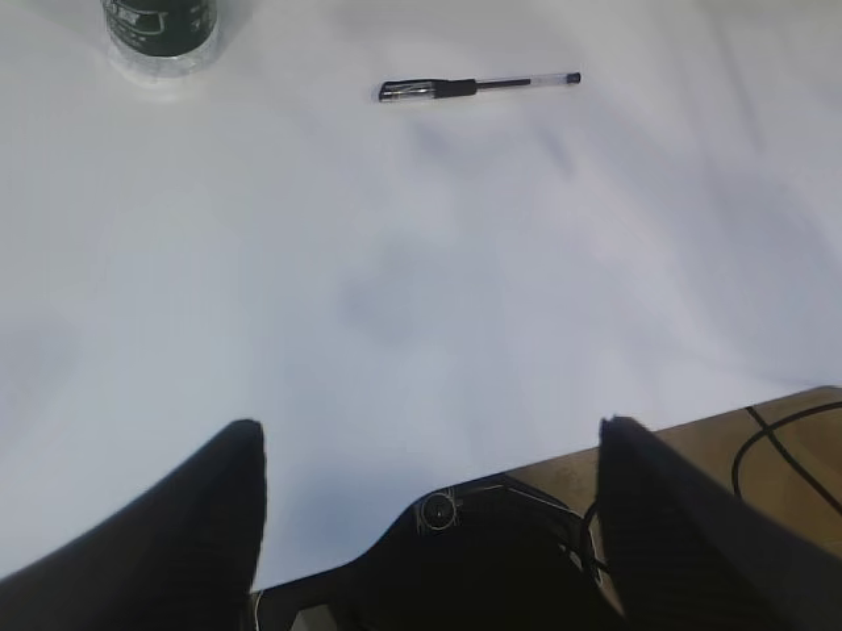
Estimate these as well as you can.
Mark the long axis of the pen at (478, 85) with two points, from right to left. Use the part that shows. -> (580, 78) and (378, 92)
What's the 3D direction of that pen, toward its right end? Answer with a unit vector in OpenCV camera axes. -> x=0.91, y=-0.19, z=0.37
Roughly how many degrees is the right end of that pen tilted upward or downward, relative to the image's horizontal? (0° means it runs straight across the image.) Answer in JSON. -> {"direction": "up", "degrees": 4}
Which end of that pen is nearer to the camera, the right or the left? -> Left
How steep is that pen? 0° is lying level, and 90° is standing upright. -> 3°
